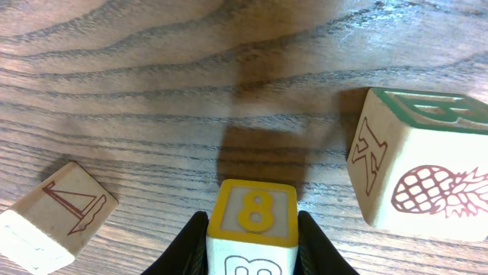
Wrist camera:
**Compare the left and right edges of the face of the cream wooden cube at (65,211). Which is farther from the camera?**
Right.

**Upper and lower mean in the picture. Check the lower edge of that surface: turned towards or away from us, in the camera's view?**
Towards.

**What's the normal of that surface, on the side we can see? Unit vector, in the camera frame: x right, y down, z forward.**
[0.79, -0.45, -0.40]

